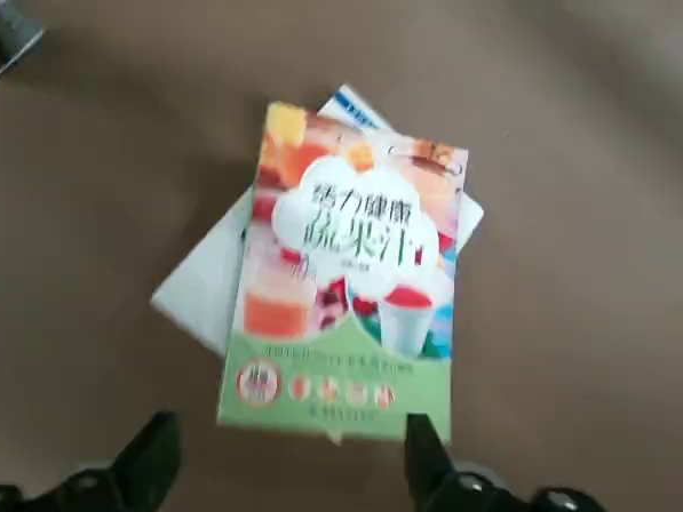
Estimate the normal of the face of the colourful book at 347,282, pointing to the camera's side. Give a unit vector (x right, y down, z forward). x=0.31, y=-0.23, z=-0.92
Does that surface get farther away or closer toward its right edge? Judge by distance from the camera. farther away
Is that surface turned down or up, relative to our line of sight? up
